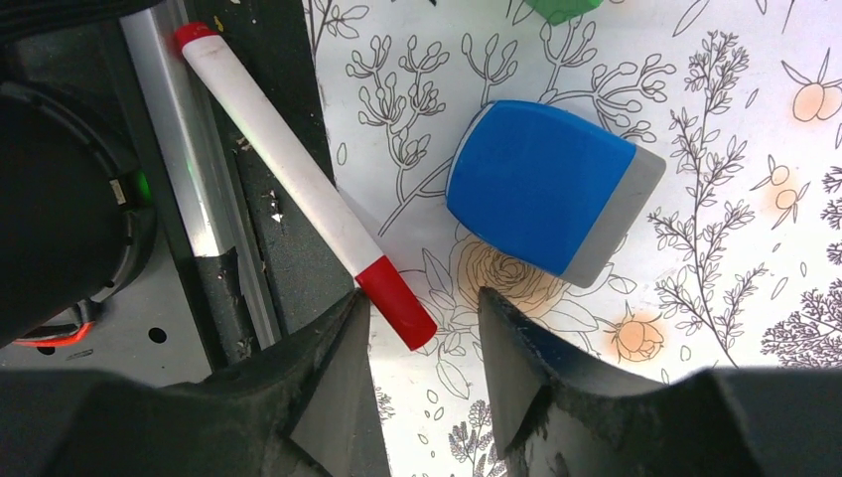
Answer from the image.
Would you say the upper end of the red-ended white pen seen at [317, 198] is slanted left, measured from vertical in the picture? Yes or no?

Yes

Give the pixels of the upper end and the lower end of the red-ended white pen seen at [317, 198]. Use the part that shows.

[185, 25] and [428, 341]

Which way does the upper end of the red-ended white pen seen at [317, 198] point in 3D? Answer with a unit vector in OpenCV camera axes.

x=-0.60, y=-0.80, z=-0.11

